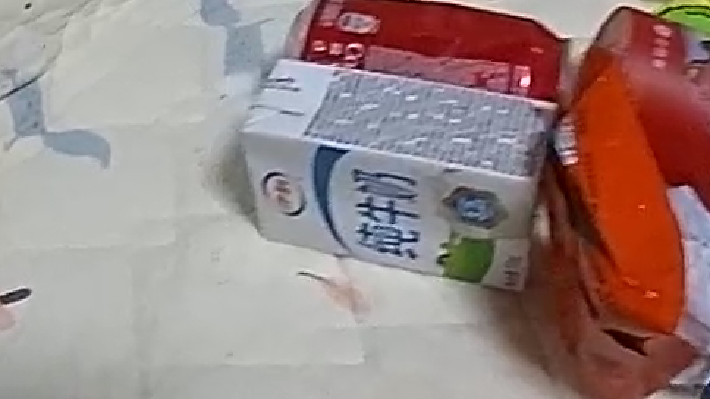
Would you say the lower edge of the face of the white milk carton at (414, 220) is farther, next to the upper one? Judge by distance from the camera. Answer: yes
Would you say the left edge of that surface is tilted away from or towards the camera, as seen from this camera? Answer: away from the camera
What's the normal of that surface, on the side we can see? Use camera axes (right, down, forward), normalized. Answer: x=-0.30, y=0.72, z=-0.62
